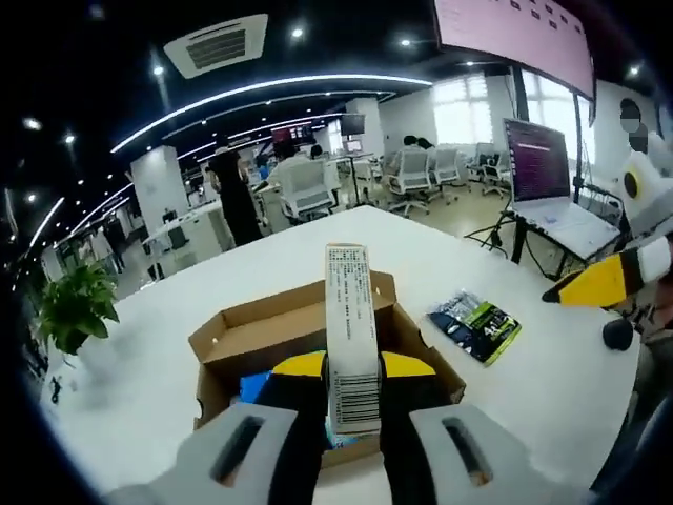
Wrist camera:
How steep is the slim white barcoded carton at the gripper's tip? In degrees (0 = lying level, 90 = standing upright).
31°
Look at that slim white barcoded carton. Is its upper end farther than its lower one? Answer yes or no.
yes
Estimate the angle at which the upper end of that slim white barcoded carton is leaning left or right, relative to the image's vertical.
4° left
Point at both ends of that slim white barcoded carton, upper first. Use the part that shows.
(x=345, y=243) and (x=358, y=434)
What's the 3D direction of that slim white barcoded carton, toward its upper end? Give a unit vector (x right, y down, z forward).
x=-0.04, y=-0.85, z=0.52
